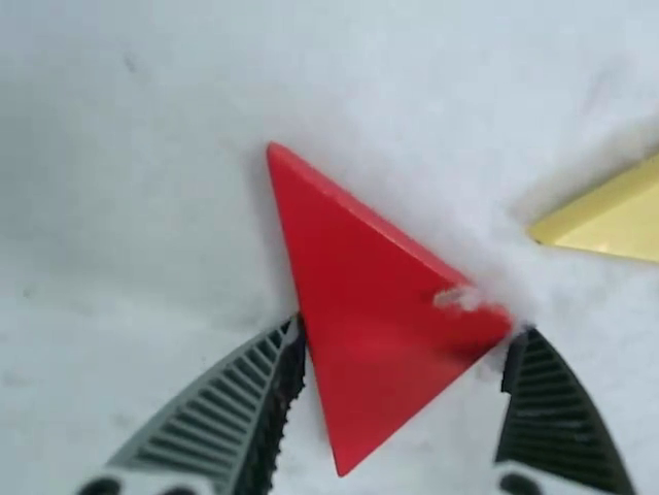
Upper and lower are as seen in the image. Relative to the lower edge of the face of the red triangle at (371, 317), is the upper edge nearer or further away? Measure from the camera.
nearer

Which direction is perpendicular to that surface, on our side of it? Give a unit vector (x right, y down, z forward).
(-0.04, 0.46, -0.88)

